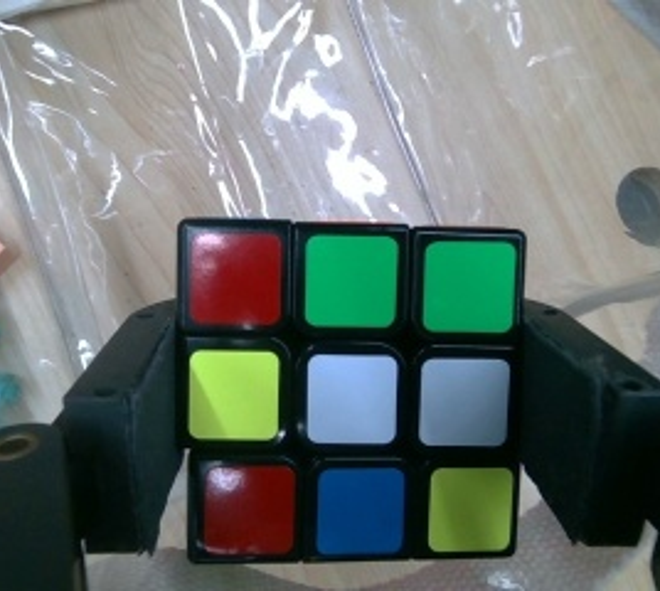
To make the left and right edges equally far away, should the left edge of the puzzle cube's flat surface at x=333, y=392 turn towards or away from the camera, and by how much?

turn it 5° away from the camera

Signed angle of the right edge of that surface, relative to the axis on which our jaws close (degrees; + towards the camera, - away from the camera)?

-1

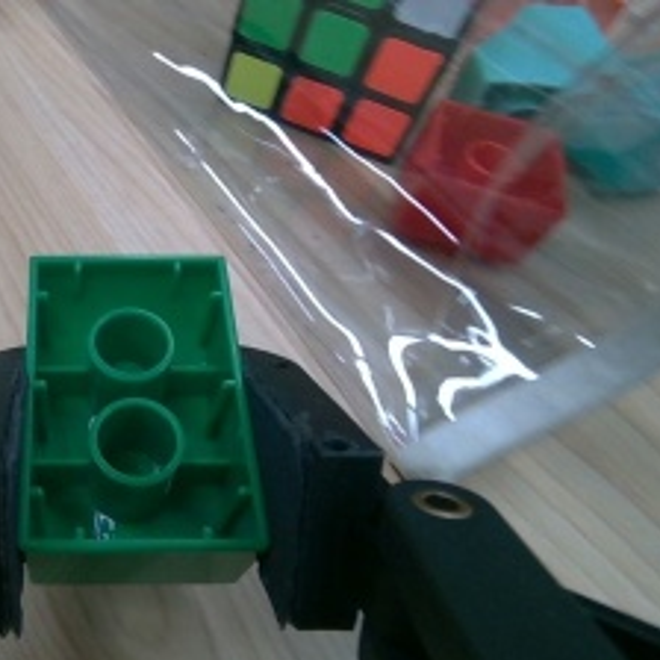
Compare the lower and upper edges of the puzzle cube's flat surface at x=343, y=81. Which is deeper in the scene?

lower

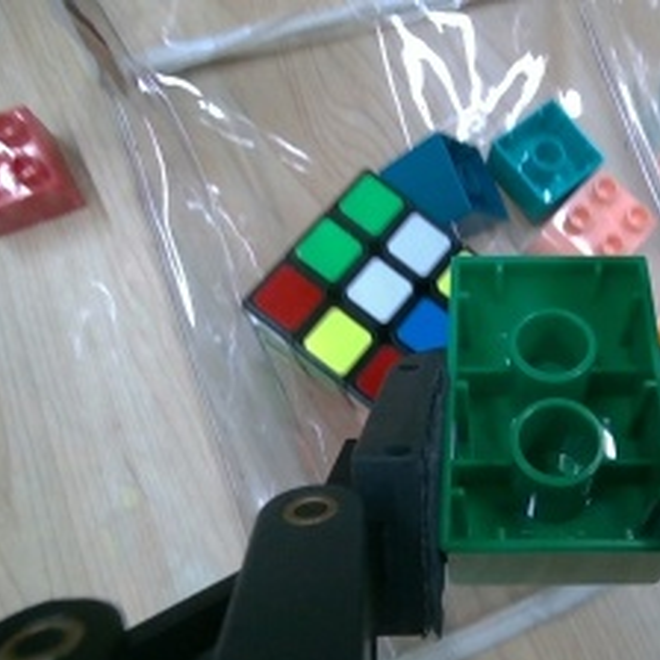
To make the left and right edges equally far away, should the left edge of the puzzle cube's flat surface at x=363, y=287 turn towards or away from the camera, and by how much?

turn it 2° towards the camera

